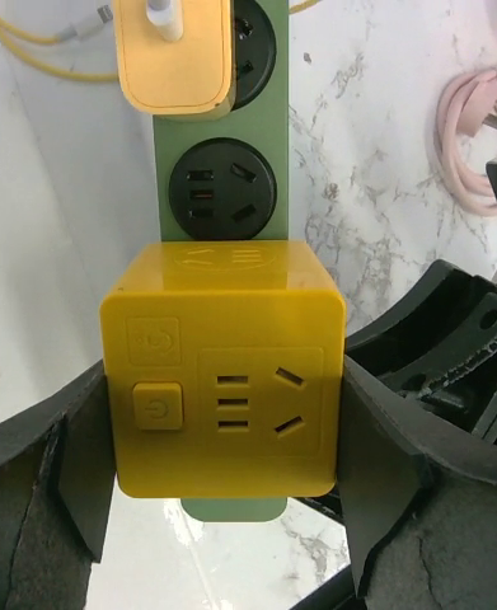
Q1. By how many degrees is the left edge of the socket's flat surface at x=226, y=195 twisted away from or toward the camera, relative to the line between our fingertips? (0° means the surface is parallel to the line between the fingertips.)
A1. 1° away.

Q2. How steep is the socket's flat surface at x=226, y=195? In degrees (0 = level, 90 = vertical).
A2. 34°.

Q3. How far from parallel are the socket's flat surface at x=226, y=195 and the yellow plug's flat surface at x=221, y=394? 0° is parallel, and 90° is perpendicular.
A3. 6°.

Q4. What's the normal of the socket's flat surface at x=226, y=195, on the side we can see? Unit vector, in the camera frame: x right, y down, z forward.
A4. (0.02, 0.32, -0.95)

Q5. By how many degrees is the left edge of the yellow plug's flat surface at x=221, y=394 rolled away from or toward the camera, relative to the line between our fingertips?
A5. 1° toward.

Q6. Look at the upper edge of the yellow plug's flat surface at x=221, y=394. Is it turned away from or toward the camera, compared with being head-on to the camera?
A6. Toward.

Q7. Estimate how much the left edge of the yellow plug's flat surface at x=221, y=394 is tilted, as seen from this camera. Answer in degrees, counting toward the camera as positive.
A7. 0

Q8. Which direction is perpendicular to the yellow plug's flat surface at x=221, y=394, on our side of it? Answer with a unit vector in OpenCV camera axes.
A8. (0.04, 0.22, -0.97)

